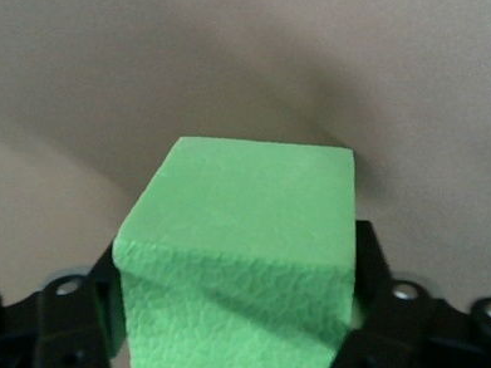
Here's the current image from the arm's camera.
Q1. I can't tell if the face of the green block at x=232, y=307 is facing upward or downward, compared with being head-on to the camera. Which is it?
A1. Down.

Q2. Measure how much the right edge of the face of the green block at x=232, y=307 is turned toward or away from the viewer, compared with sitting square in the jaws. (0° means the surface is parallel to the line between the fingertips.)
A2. Toward by 6°.

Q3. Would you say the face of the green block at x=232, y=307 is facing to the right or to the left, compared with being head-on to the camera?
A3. Left.

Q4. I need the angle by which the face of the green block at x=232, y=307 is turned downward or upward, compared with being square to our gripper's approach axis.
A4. Down by 13°.

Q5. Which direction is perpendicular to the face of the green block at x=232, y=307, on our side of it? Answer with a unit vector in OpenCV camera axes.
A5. [-0.16, 0.52, -0.84]

